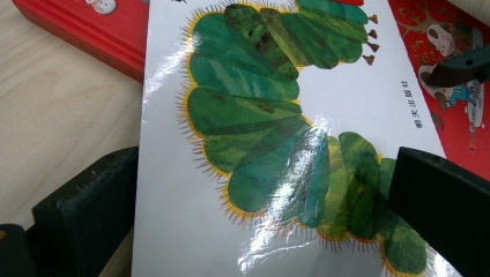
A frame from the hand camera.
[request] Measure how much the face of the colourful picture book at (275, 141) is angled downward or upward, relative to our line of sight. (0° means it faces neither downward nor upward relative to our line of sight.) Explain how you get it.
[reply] Normal (right, down, forward): [0.24, -0.35, -0.91]
Result: upward by 21°
